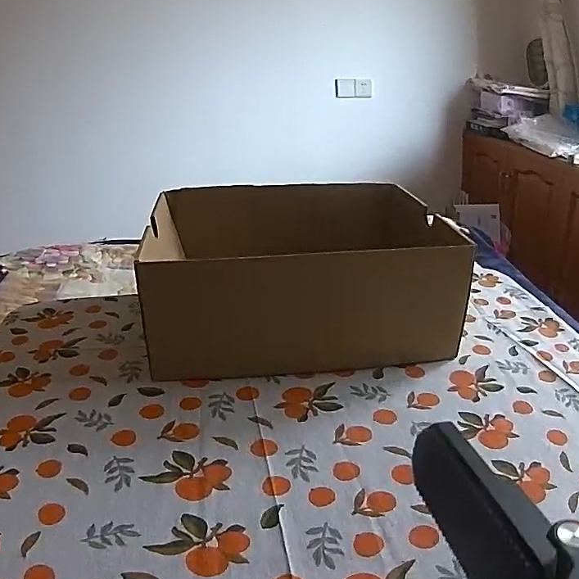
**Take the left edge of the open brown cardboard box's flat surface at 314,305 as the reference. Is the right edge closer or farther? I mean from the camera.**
farther

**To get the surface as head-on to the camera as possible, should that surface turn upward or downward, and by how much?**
turn it 30 deg up

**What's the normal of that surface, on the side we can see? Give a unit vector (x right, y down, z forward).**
[0.15, 0.46, -0.87]

